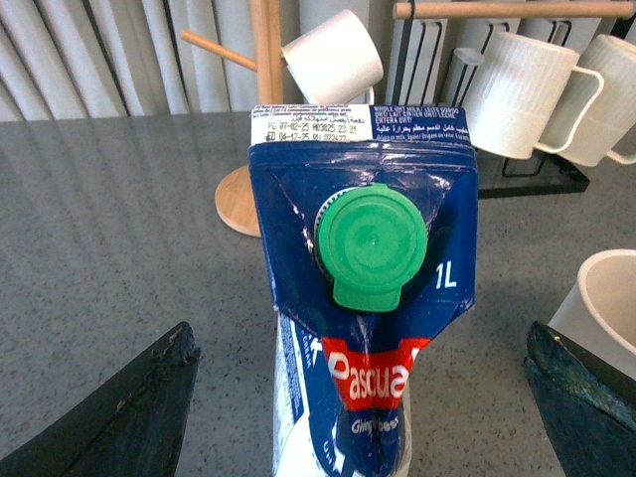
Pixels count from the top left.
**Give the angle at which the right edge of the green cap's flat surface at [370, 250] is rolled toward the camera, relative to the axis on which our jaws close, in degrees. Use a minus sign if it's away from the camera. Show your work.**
Normal (right, down, forward): [0.01, 0.08, -1.00]
Line between the fingertips: [1.00, 0.02, 0.01]
Result: 0

